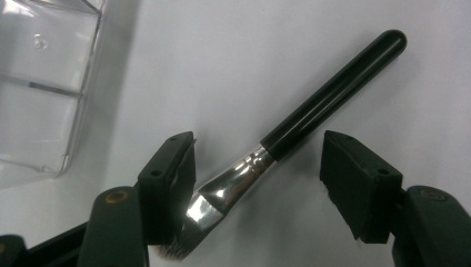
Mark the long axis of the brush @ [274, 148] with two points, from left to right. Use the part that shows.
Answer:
[159, 254] and [399, 31]
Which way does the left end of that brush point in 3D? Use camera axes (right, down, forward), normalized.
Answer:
[-0.73, 0.68, 0.05]
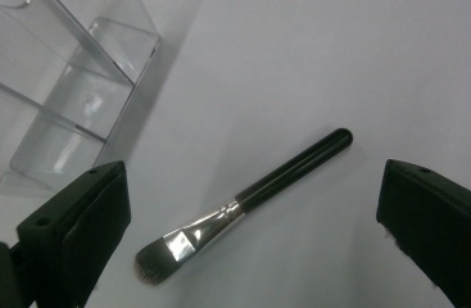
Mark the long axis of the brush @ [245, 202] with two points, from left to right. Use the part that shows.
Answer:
[136, 273] and [350, 132]
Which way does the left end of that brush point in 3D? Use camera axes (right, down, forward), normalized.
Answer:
[-0.83, 0.56, 0.01]
